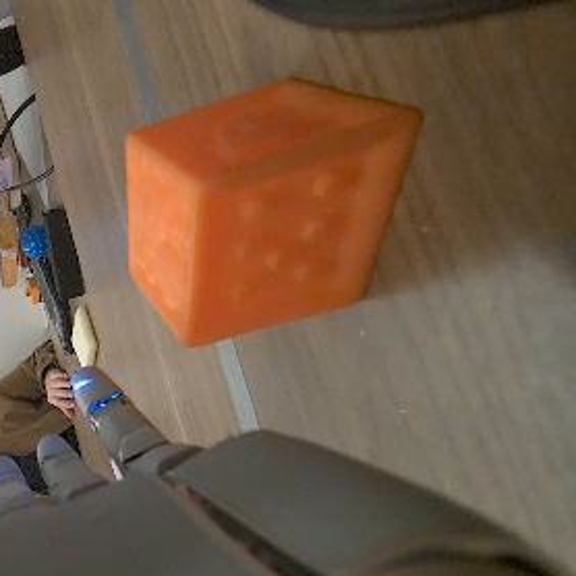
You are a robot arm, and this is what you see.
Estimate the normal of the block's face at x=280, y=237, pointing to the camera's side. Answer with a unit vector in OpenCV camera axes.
x=0.54, y=0.46, z=-0.70
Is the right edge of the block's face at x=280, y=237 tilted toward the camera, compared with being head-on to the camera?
No
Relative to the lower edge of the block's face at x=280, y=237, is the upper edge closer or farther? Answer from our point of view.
Closer
